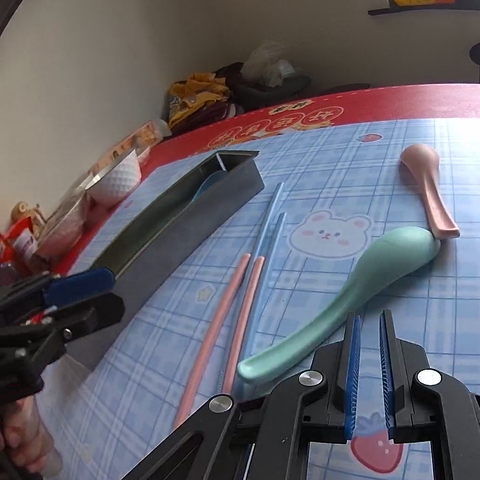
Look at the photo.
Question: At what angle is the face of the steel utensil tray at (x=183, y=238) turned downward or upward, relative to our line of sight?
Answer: Down by 21°.

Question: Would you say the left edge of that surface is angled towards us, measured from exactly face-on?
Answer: Yes.

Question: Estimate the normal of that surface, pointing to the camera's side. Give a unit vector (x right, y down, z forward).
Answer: [0.60, 0.33, -0.73]

